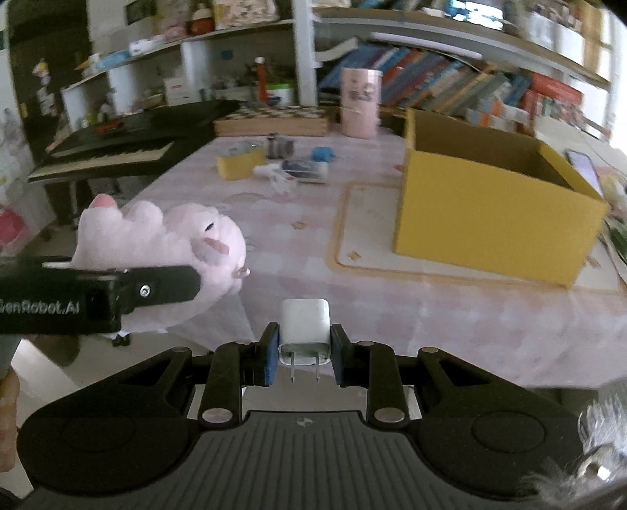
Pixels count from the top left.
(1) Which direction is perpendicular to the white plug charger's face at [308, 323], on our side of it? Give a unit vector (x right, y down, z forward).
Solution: x=0.00, y=-0.78, z=-0.62
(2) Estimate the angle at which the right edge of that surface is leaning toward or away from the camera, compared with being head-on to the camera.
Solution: 1° toward the camera.
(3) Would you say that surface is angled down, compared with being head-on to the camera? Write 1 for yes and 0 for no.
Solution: 0
